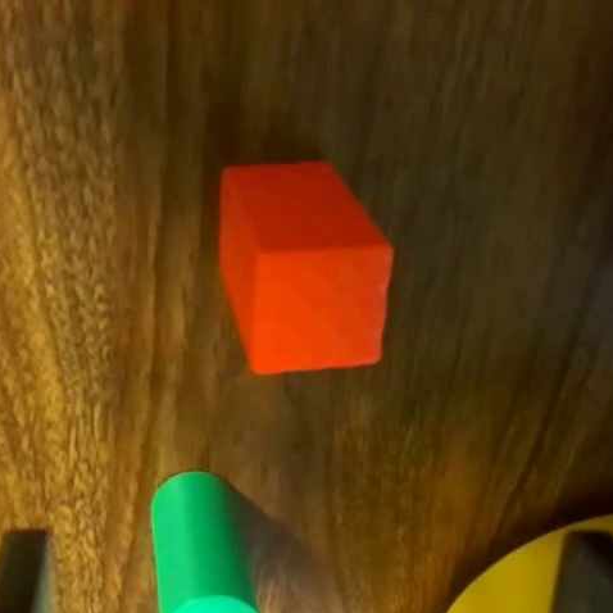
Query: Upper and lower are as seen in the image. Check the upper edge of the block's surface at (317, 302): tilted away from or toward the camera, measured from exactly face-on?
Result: Toward
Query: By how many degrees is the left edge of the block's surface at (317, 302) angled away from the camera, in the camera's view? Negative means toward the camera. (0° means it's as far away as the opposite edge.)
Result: -15
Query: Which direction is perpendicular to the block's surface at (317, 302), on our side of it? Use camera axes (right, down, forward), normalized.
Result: [0.22, 0.46, -0.86]
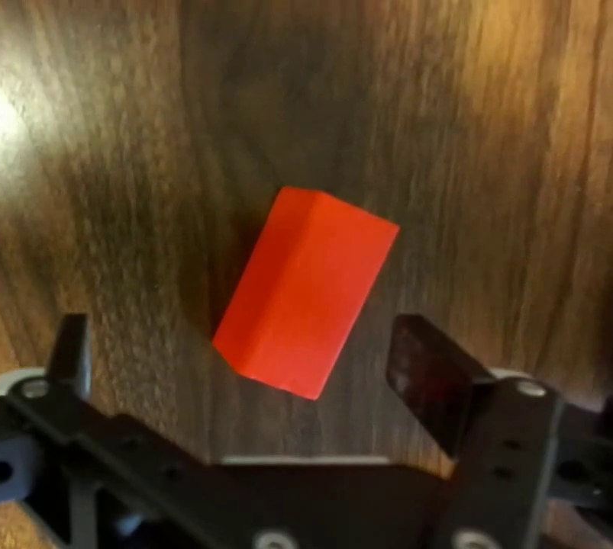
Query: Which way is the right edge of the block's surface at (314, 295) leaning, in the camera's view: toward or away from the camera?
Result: Away
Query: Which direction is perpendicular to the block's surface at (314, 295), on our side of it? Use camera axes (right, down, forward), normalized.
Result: [0.39, 0.17, -0.90]
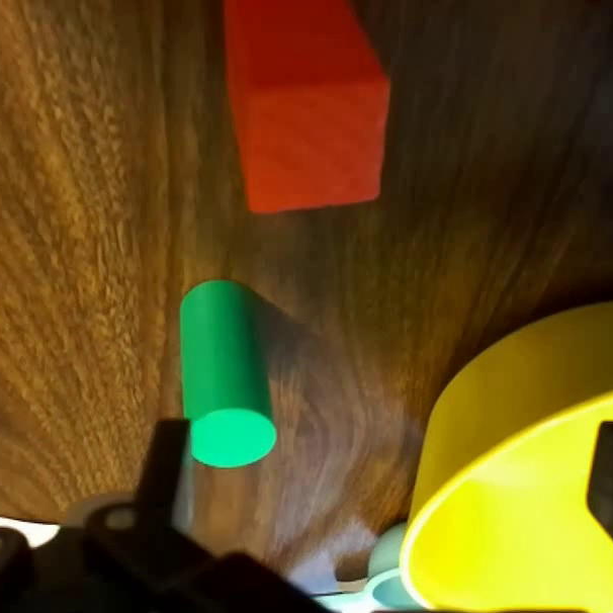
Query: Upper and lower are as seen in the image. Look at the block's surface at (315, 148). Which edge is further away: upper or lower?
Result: Lower
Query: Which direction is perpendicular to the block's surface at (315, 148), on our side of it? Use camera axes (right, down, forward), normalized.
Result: [0.17, 0.70, -0.69]
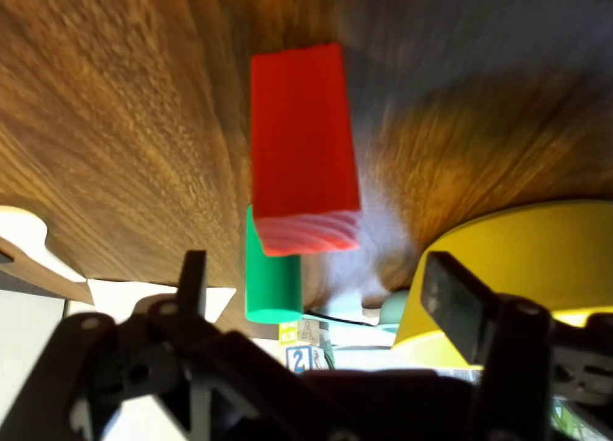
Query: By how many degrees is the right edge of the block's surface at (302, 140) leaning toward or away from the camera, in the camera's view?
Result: 3° toward
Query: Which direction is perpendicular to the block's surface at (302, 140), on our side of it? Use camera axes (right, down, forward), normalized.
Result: [-0.03, -0.41, -0.91]
